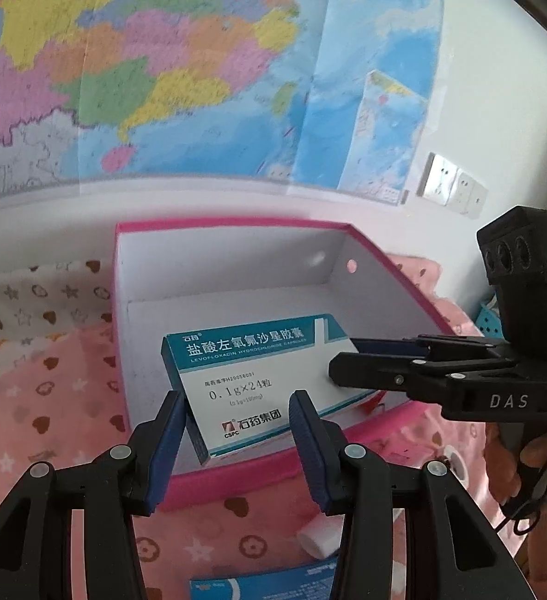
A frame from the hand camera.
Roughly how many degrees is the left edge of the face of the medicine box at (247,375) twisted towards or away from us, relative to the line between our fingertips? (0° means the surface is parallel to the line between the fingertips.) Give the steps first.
Normal (right, down, forward): x=0.35, y=-0.68, z=-0.65
Line between the fingertips: x=0.99, y=0.01, z=0.14
Result: 15° towards
